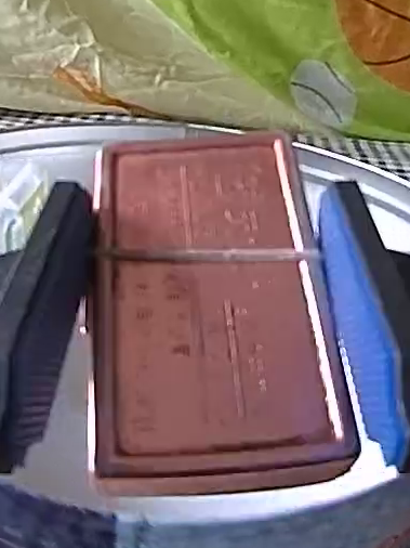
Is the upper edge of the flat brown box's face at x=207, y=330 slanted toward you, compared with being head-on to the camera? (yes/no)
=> No
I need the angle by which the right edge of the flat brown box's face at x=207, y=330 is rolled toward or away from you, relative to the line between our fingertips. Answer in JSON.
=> {"direction": "toward", "degrees": 2}
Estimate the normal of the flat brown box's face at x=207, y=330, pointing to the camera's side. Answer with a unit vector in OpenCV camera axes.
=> [-0.02, -0.55, -0.83]
